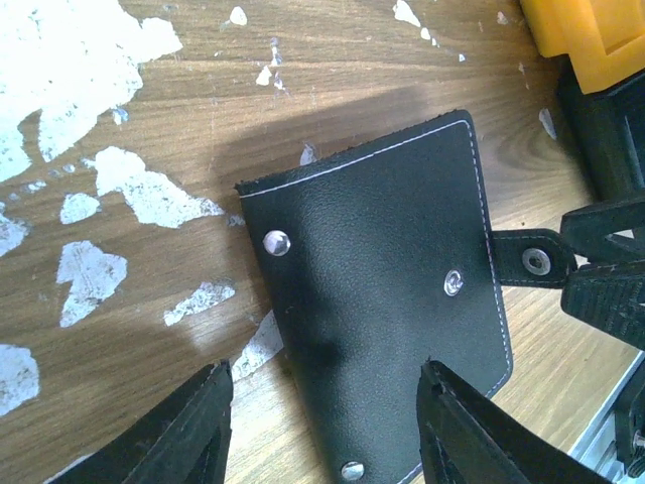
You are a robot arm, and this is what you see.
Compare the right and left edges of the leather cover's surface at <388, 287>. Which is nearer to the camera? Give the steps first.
Normal (right, down, forward): (0.51, 0.10, -0.86)
Result: left

